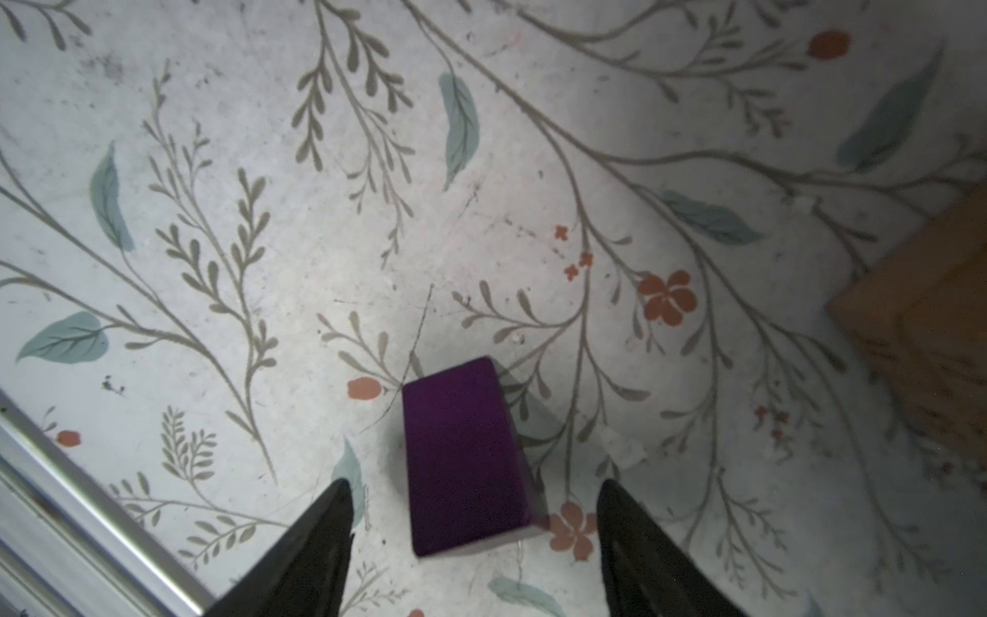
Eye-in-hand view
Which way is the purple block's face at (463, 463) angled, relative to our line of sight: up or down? Up.
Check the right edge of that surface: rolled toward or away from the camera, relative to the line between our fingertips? Toward.
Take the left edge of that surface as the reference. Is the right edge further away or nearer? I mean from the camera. Nearer.
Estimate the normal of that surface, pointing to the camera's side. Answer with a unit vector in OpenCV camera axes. (-0.26, -0.54, -0.80)
